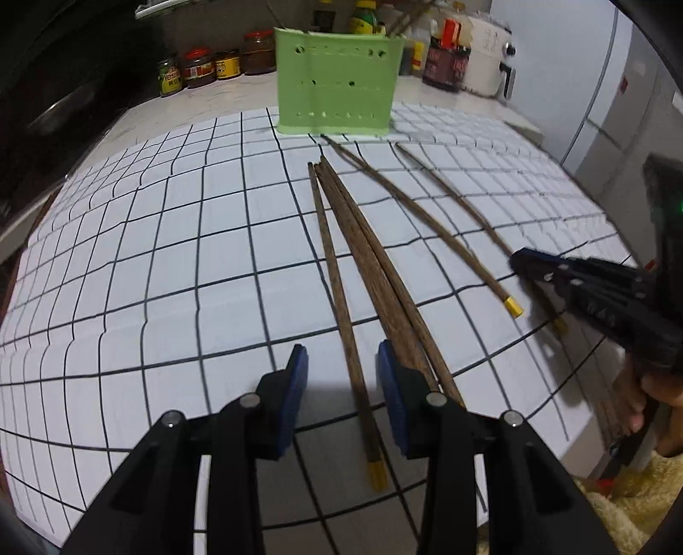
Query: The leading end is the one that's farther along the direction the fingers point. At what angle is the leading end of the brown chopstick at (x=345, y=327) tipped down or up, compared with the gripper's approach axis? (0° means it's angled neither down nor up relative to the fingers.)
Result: Up by 43 degrees
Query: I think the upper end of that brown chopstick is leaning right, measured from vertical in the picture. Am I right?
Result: No
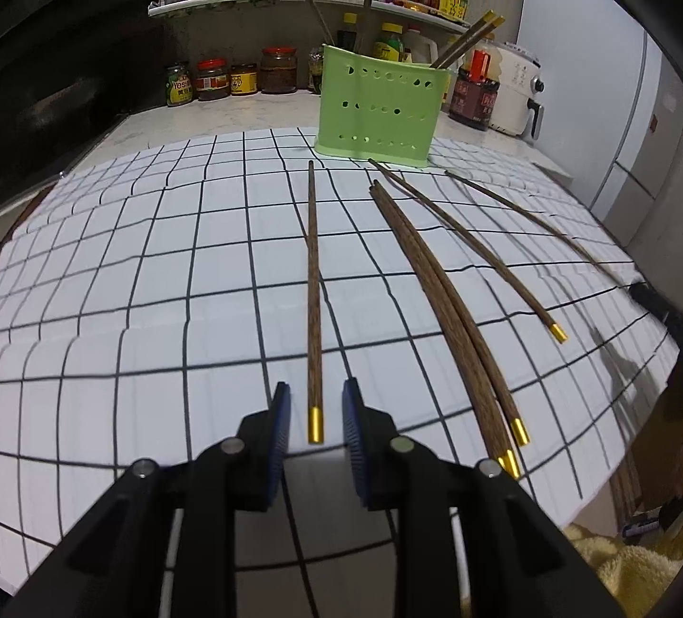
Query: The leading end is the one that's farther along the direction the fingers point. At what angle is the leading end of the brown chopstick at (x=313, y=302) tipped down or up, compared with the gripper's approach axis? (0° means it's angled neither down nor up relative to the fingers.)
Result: Up by 38 degrees
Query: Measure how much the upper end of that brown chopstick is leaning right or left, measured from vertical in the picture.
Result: Left by 1 degree
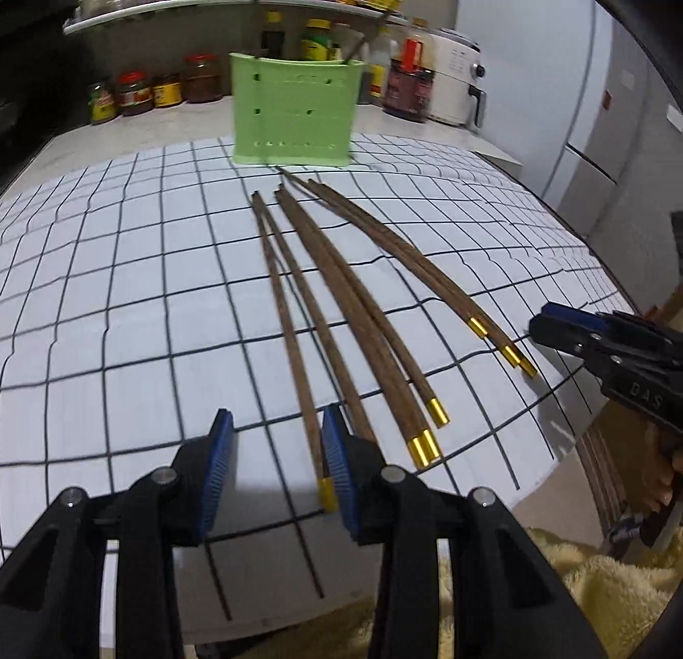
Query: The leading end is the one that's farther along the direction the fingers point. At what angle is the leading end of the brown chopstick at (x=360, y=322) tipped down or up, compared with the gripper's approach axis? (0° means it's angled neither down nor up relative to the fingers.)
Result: Up by 39 degrees
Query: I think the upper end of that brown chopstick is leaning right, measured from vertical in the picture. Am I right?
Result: No
